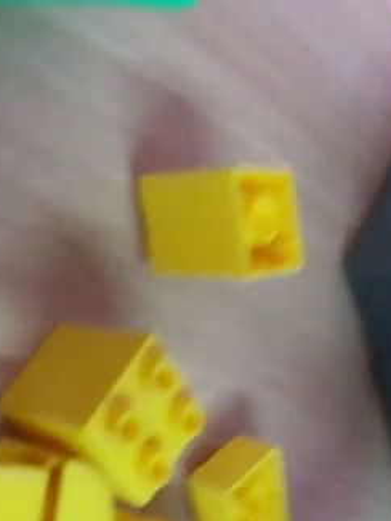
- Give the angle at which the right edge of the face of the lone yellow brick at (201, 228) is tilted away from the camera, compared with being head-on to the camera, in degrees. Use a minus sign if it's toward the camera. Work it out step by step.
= Normal (right, down, forward): (-0.67, 0.12, -0.74)
Result: -41
